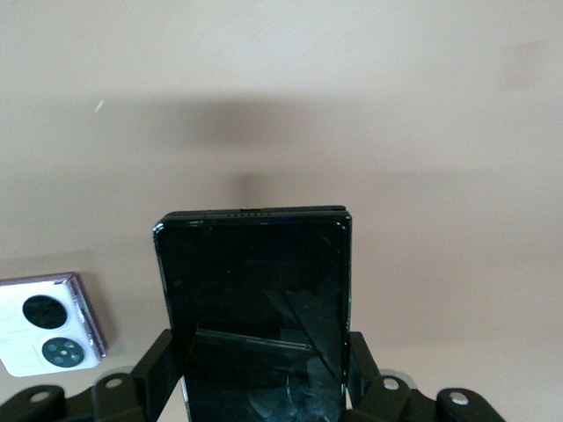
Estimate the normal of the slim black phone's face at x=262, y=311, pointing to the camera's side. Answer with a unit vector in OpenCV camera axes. (-0.08, 0.24, -0.97)
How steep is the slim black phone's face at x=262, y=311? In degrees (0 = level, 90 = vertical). 11°.
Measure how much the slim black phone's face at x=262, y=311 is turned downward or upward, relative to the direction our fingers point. 9° down.
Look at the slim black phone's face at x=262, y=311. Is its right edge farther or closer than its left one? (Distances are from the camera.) Closer.
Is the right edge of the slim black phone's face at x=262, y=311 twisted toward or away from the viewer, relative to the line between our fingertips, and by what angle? 4° toward.
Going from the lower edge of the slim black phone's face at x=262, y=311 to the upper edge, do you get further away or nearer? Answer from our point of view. Nearer.
